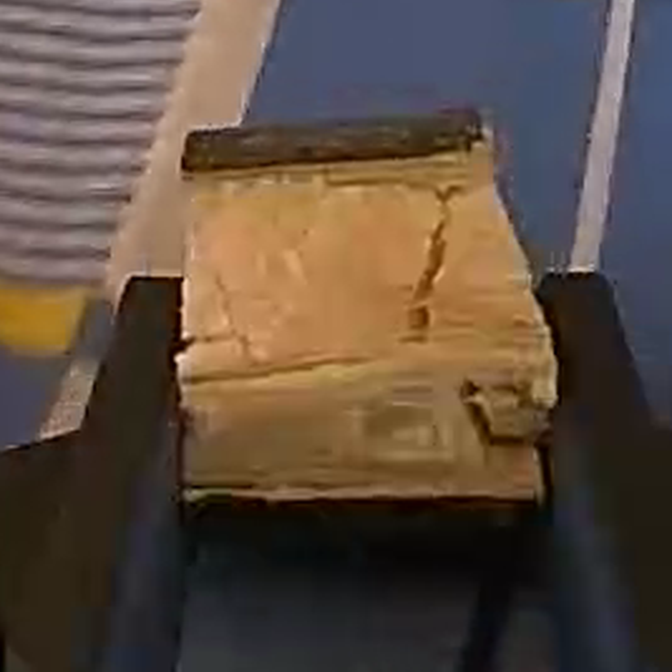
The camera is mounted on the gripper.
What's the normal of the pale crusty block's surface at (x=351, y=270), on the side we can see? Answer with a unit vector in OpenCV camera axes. [-0.15, -0.53, -0.84]
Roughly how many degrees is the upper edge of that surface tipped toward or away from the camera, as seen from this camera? 35° away from the camera
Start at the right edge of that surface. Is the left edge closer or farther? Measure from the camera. farther
